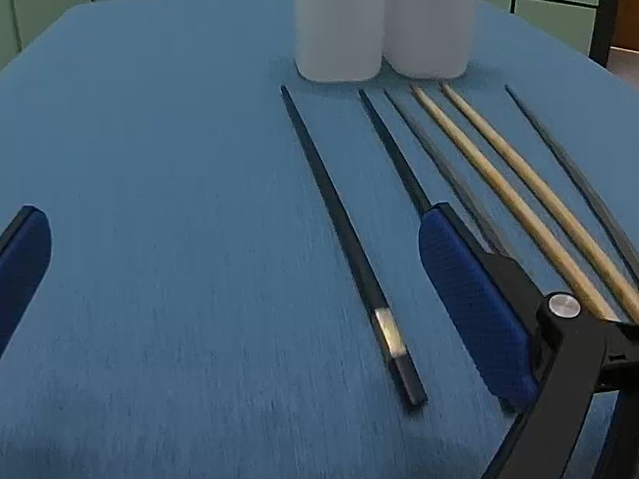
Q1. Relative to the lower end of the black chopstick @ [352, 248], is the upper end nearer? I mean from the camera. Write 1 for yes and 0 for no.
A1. 0

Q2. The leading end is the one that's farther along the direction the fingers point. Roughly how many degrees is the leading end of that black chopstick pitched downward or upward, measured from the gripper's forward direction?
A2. 7 degrees up

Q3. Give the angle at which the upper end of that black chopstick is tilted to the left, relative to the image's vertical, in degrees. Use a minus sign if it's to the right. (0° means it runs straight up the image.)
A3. 23

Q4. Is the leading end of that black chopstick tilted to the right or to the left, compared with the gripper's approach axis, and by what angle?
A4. 4 degrees left

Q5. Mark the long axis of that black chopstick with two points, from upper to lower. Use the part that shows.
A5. [281, 85] and [417, 409]

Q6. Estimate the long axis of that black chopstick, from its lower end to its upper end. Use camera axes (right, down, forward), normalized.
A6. x=-0.24, y=-0.66, z=0.71

